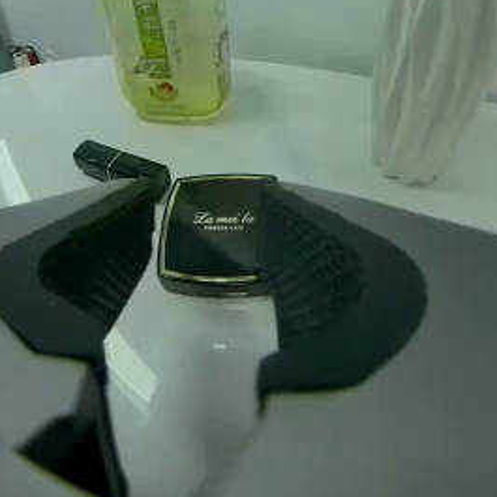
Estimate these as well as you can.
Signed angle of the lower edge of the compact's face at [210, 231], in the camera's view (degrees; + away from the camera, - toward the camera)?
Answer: -30
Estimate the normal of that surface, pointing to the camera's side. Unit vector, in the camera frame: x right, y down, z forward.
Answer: [-0.01, -0.44, -0.90]
